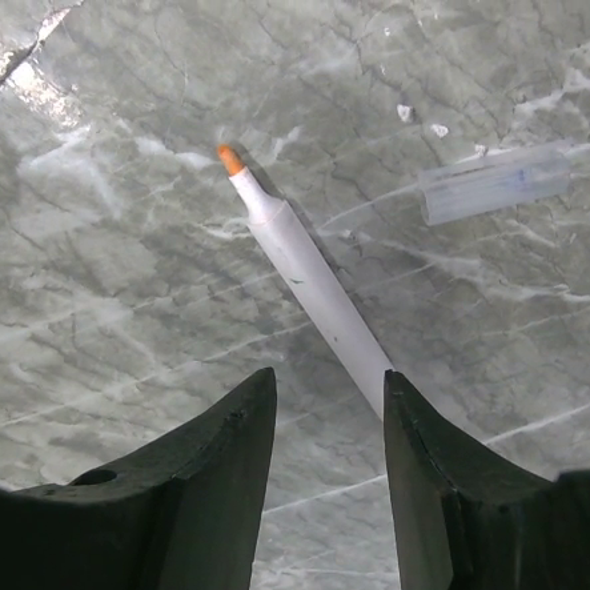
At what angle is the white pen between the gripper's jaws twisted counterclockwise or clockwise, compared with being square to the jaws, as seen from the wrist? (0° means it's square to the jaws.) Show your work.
Ends: upper column 219, row 146; lower column 398, row 407
Axis, lower to upper (right, down, forward): (-0.53, -0.75, -0.38)
Fingers: (0.07, -0.74, 0.67)
Result: CCW by 30 deg
